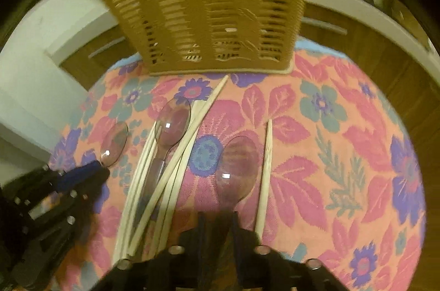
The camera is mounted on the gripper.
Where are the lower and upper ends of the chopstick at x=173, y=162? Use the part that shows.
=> x=129, y=255 and x=228, y=75
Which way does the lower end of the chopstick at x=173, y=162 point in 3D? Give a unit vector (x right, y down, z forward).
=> x=-0.43, y=0.83, z=-0.36
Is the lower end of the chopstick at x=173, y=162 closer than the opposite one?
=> Yes.
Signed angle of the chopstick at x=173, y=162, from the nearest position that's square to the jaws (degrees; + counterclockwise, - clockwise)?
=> -28
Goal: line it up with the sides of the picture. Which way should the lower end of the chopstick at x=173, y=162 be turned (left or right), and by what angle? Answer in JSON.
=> {"turn": "right", "degrees": 29}
